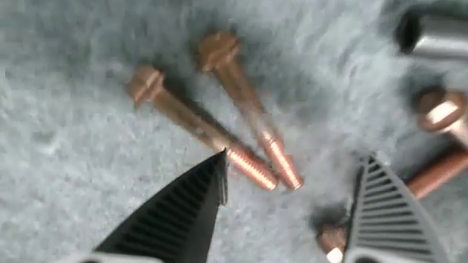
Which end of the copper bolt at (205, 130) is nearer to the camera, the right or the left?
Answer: Left
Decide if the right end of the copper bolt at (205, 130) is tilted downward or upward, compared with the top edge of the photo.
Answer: Down
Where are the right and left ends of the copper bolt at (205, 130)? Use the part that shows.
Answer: (277, 184) and (132, 75)
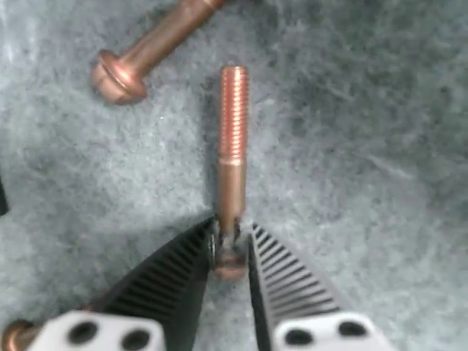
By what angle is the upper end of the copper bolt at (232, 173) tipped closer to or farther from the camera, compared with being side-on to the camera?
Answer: 20° closer
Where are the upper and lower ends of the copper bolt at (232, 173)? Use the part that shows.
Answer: (235, 66) and (228, 279)
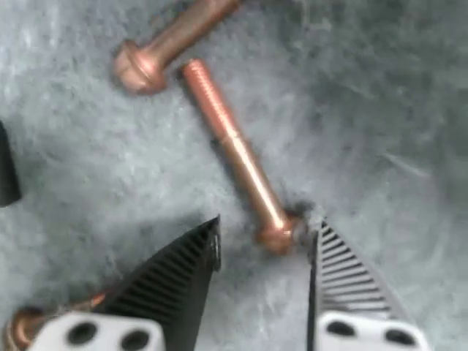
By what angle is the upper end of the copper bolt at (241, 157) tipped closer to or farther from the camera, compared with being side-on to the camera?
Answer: 7° closer
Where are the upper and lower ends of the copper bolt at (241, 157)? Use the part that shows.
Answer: (190, 61) and (290, 251)
